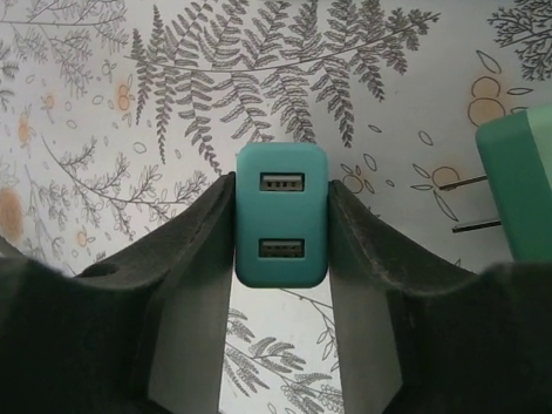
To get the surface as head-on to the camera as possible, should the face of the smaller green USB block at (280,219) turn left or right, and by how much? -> Turn it 3 degrees left.
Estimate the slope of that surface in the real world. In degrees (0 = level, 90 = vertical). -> 40 degrees.
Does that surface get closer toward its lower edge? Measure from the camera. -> Nope.
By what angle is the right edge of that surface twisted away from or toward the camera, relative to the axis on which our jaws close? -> 4 degrees away from the camera.
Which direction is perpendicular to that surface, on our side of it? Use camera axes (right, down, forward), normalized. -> [0.05, 0.12, -0.99]
